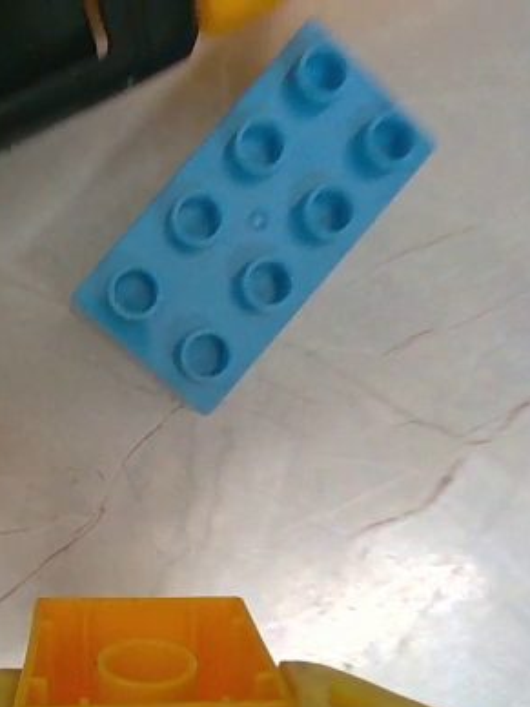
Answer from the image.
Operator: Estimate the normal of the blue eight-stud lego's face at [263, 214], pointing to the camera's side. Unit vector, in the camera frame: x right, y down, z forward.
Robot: [0.27, -0.01, -0.96]
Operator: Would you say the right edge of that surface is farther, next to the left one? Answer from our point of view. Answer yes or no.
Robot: yes
